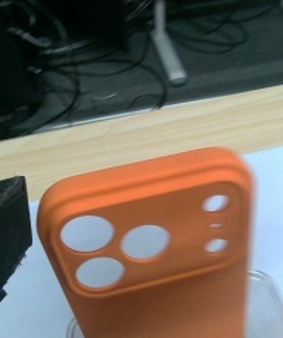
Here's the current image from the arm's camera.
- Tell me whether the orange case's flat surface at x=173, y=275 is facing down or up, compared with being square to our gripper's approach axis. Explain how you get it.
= Normal (right, down, forward): (0.16, 0.50, -0.85)
Fingers: (0.02, -0.30, 0.95)
Result: down
